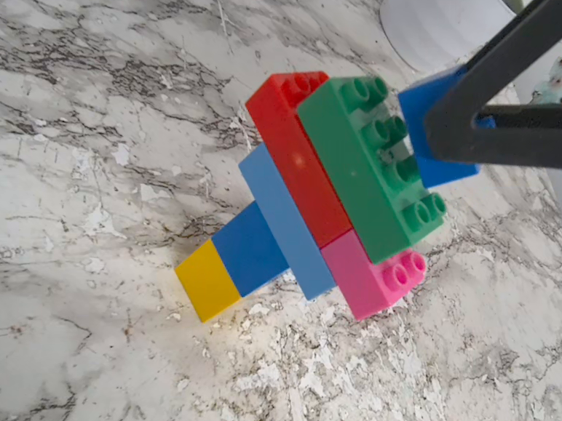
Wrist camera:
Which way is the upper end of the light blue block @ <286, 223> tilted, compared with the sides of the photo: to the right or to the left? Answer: To the left.
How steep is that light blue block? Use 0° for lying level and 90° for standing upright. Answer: 3 degrees.
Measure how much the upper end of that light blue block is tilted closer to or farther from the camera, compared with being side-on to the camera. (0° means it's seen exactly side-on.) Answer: Farther from the camera by 1 degree.
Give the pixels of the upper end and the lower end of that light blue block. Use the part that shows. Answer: <248, 152> and <323, 293>
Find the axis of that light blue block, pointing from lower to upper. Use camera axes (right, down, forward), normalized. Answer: x=-0.49, y=-0.87, z=0.05
